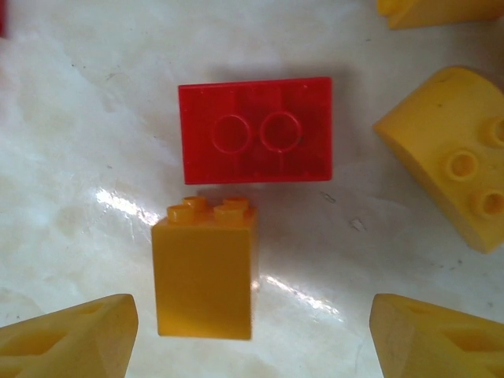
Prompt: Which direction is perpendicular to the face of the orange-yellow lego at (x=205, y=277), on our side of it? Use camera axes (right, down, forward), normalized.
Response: (-0.07, 0.14, -0.99)

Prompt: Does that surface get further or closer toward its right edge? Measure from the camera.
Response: closer

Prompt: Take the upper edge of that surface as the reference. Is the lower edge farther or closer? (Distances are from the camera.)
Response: farther

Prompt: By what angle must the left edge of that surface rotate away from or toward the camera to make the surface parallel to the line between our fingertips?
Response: turn it 4 deg toward the camera

